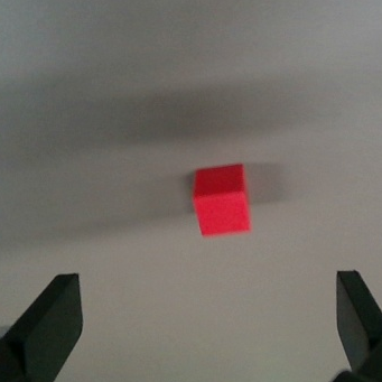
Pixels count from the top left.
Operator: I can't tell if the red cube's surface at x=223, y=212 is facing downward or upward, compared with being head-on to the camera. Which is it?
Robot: Down
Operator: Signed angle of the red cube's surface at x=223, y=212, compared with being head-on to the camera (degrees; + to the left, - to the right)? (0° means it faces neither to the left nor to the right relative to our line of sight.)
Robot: 3
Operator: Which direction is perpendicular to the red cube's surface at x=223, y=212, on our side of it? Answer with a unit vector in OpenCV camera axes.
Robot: x=-0.11, y=0.53, z=-0.84
